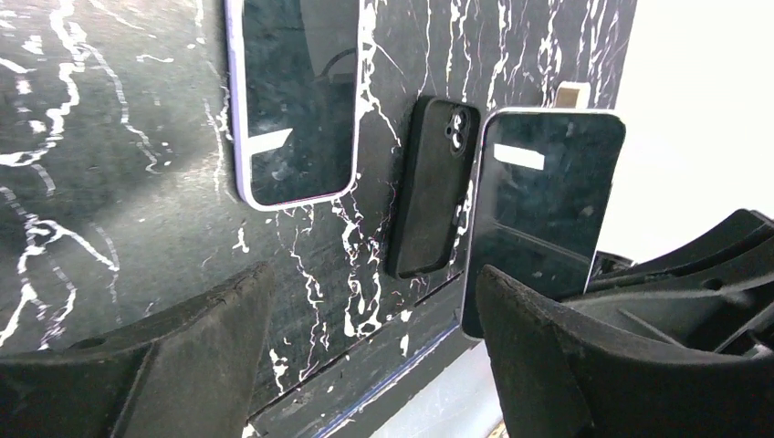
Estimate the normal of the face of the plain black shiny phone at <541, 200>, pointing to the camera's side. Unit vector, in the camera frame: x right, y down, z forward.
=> [-0.15, 0.41, -0.90]
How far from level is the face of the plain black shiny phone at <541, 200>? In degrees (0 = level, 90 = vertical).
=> 53°.
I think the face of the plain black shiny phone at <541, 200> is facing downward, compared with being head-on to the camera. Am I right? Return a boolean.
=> True
